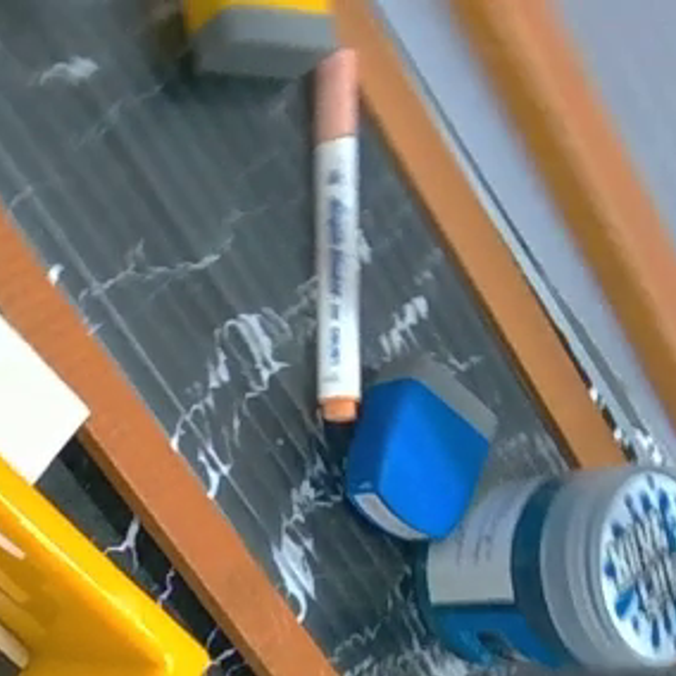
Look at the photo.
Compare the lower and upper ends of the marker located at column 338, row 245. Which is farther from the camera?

Upper.

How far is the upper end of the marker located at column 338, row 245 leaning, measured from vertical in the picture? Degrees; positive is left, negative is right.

1

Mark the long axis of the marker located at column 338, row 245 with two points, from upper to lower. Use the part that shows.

column 336, row 51 and column 340, row 422

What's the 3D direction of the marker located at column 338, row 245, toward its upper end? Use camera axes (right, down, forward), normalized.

[-0.03, -0.97, 0.25]

